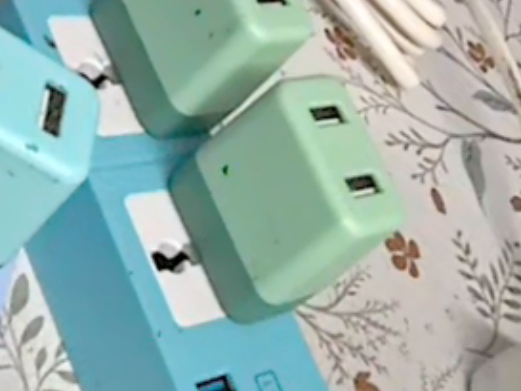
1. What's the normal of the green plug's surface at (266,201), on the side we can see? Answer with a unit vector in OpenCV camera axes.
x=-0.63, y=0.13, z=-0.77
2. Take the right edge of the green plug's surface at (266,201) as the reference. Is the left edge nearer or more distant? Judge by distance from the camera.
more distant
